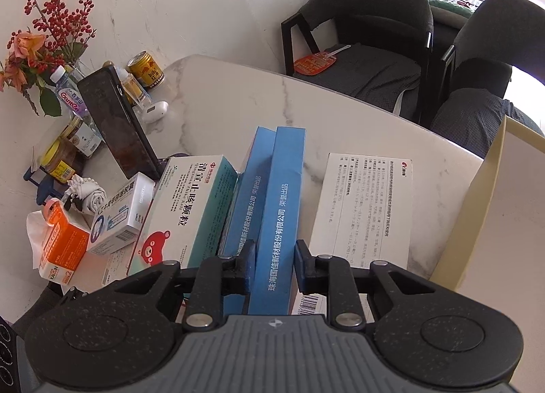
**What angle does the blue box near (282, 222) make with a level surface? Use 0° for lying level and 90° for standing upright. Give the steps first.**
Ends: upper (291, 127); lower (272, 317)
Axis, lower to upper (right, down, forward): [0.11, -0.89, 0.45]
Up: [-0.29, -0.45, -0.84]
Result: 0 degrees

